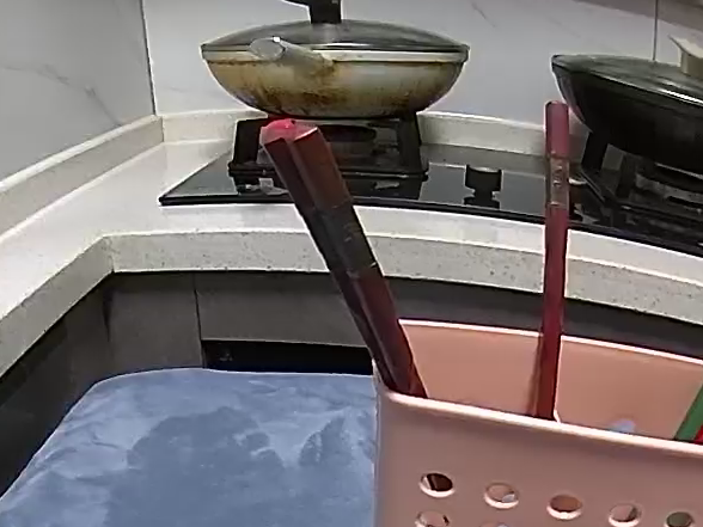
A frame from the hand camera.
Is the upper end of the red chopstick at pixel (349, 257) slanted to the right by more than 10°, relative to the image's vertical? No
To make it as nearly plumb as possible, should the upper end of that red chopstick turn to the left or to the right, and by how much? Turn it to the right by 20°
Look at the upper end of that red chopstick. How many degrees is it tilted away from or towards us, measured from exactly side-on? Towards us by 28°
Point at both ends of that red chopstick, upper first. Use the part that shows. (281, 117) and (410, 401)
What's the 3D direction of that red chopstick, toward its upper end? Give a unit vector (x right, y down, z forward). (-0.34, -0.82, -0.46)
